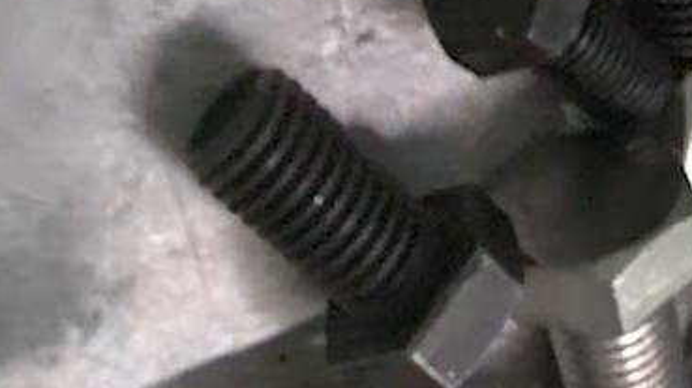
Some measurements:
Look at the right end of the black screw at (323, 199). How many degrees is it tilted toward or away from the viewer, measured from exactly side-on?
23 deg away
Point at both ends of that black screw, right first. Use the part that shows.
(428, 297) and (216, 100)
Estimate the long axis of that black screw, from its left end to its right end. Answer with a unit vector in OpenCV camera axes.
x=0.69, y=0.61, z=0.39
